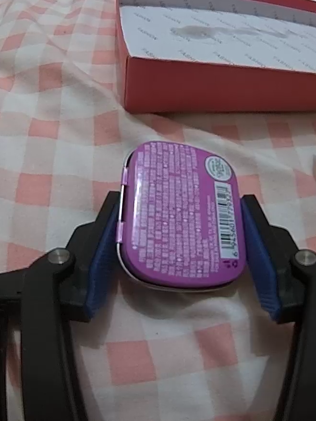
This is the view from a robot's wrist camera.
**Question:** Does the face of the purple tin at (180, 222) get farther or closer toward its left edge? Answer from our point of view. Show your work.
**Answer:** Normal (right, down, forward): (0.18, -0.39, -0.90)
Result: closer

